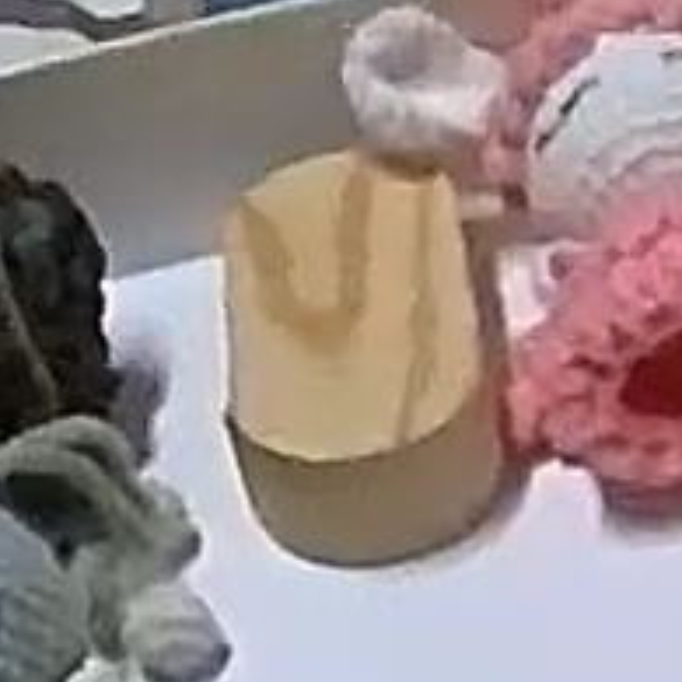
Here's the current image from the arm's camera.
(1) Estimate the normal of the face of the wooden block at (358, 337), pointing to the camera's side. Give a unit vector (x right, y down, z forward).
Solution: (-0.19, -0.78, -0.59)
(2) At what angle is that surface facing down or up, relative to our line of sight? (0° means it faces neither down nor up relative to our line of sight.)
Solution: 53° up
